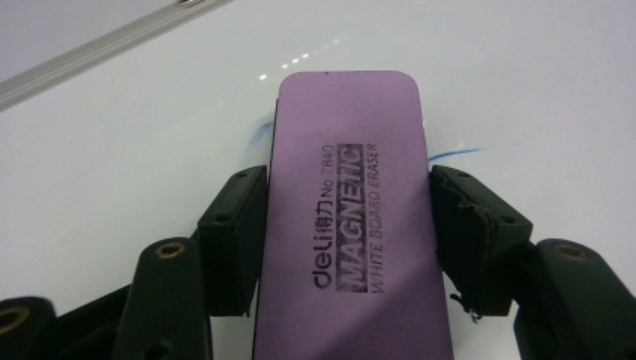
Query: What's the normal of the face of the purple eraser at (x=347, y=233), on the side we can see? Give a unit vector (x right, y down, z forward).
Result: [-0.04, -0.38, -0.92]
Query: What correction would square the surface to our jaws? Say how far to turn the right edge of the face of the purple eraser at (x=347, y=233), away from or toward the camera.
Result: Turn it 2° away from the camera
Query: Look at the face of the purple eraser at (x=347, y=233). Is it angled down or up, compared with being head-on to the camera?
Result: Up
